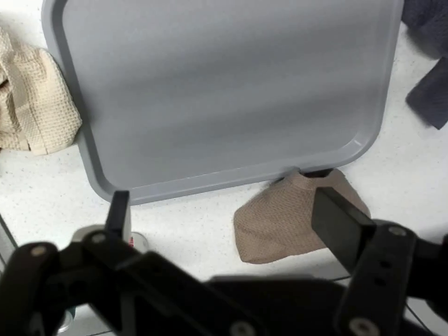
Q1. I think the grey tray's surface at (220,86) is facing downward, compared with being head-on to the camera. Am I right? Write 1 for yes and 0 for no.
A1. 1

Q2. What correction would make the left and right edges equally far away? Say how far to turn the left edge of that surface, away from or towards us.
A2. turn it 16 degrees away from us

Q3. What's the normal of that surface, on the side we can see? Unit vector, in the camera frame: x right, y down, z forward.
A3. [0.27, 0.50, -0.83]

